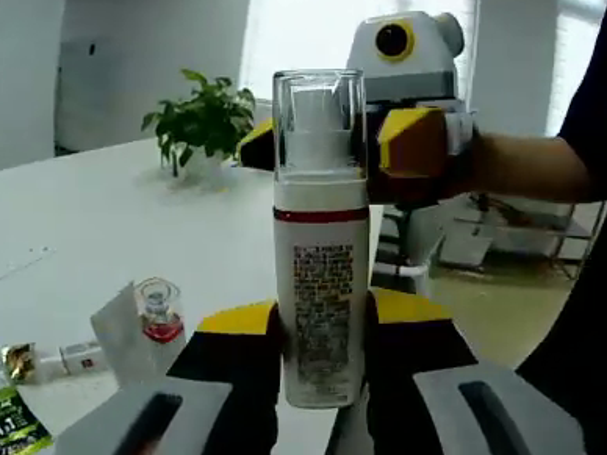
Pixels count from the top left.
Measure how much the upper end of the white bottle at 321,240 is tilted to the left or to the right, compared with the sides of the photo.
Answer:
1° to the left.
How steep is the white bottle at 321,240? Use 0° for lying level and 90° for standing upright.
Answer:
76°.
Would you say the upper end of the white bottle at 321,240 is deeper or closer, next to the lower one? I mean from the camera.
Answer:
Closer.
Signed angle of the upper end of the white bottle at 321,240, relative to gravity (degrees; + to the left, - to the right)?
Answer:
10
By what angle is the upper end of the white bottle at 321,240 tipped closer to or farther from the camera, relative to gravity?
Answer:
10° farther from the camera.
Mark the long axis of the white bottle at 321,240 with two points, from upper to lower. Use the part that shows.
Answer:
317,71 and 323,407
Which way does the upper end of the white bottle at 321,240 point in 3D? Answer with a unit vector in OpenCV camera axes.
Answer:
(-0.03, -0.97, -0.24)
